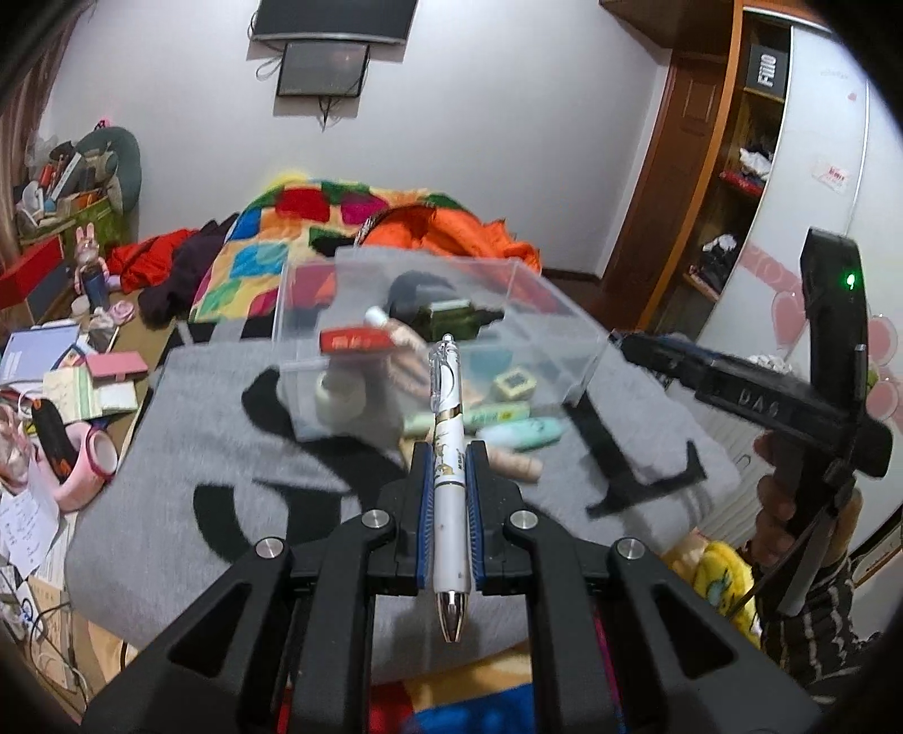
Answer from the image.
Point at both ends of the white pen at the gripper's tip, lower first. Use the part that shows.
(453, 641) and (446, 335)
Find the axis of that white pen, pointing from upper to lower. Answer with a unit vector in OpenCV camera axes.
[0.02, 0.59, -0.81]
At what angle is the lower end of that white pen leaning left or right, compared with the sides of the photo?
1 degree right
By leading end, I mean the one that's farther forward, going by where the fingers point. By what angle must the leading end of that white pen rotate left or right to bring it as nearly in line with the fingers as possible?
Turn it 1 degree right
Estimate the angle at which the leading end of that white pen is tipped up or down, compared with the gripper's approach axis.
20 degrees up
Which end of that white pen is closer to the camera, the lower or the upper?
Lower
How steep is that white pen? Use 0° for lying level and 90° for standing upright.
1 degree
